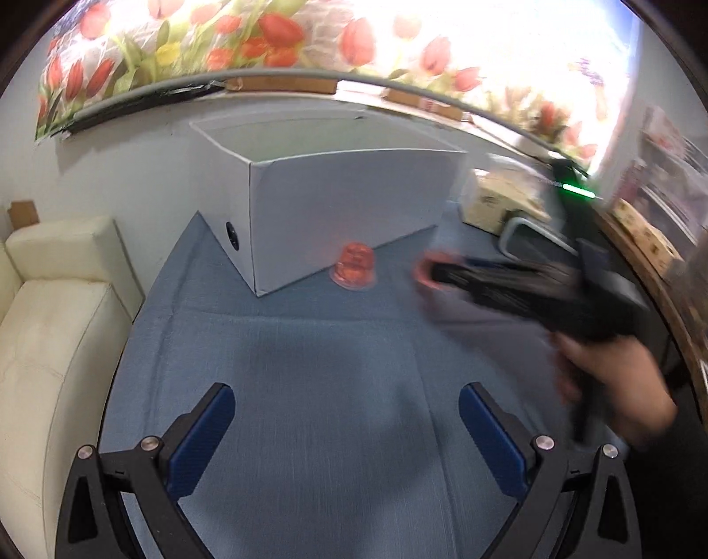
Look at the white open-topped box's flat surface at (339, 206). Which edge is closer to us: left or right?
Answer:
left
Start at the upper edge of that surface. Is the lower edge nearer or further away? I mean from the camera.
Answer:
further away
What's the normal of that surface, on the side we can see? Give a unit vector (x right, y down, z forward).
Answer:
(0.66, 0.60, -0.45)
